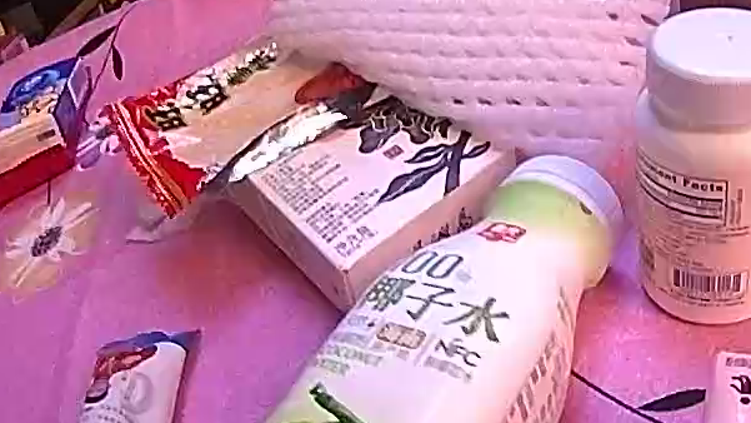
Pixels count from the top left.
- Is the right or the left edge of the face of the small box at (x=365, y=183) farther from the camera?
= the left edge
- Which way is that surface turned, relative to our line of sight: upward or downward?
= upward
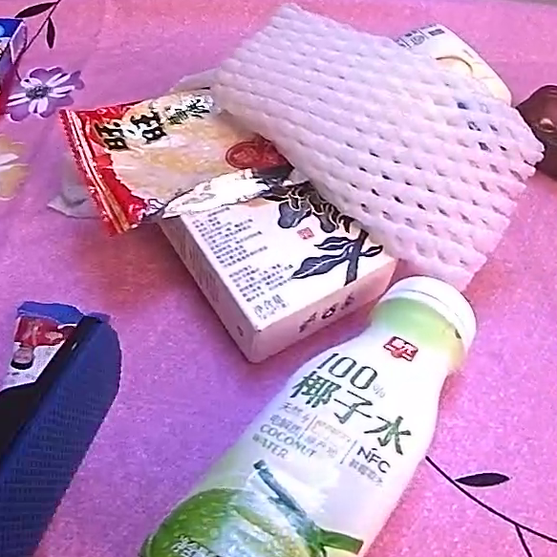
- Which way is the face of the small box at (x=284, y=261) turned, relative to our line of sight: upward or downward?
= upward
